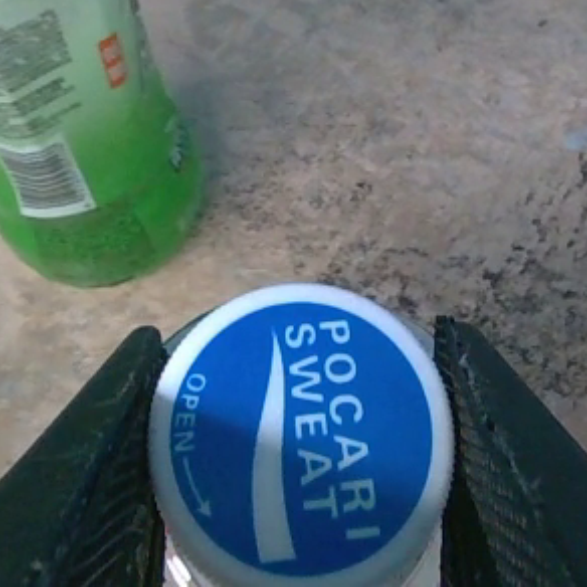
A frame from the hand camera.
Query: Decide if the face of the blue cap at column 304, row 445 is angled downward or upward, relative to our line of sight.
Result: up
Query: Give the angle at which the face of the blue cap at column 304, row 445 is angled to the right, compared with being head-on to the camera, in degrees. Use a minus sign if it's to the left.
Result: 0
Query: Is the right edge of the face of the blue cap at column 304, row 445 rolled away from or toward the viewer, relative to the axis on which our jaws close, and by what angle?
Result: 1 degree away
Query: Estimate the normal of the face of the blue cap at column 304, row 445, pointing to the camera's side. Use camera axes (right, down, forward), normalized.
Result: (-0.01, -0.43, -0.90)
